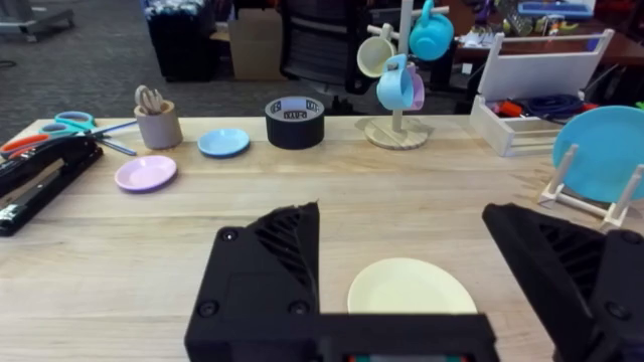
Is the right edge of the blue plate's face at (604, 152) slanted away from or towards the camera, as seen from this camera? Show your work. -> Normal (right, down, forward): x=-0.71, y=0.30, z=-0.64
Result: towards
